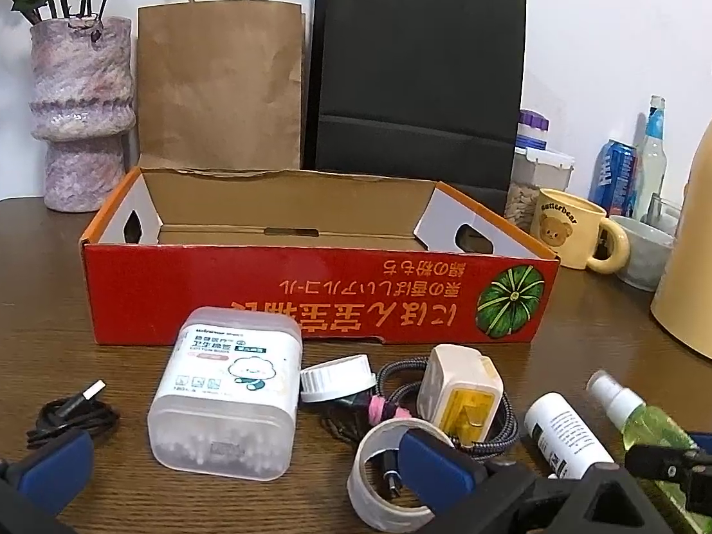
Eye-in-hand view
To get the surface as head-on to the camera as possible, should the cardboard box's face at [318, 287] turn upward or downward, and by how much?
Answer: Turn it up by 30°
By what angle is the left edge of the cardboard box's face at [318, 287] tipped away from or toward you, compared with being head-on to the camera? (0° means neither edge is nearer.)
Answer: Toward by 13°
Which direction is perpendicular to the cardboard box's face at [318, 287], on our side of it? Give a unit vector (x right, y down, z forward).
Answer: [0.26, 0.45, -0.85]
